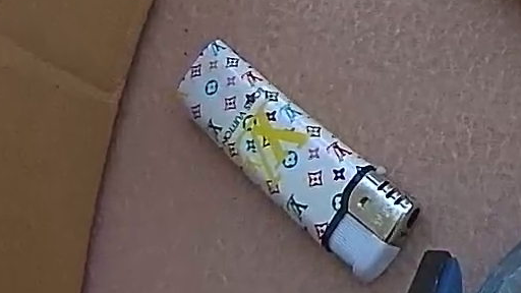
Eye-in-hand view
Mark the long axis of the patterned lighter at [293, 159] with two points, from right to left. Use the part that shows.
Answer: [398, 253] and [194, 60]
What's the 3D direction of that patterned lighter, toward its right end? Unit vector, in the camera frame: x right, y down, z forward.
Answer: x=0.60, y=0.57, z=-0.55
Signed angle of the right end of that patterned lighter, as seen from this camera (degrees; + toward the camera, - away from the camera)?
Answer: 32
